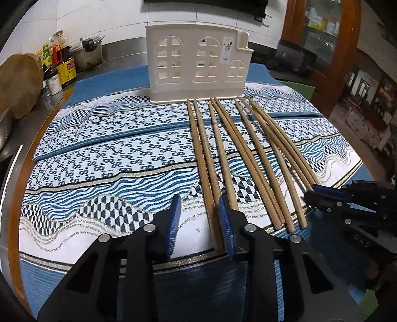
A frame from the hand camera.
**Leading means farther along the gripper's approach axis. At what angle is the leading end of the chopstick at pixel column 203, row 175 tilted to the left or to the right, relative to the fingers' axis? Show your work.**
Ends: upper column 187, row 99; lower column 219, row 250
Axis, lower to upper (right, down, forward): [-0.16, -0.77, 0.61]
Fingers: [0.00, -0.27, 0.96]
Result: To the left by 11 degrees.

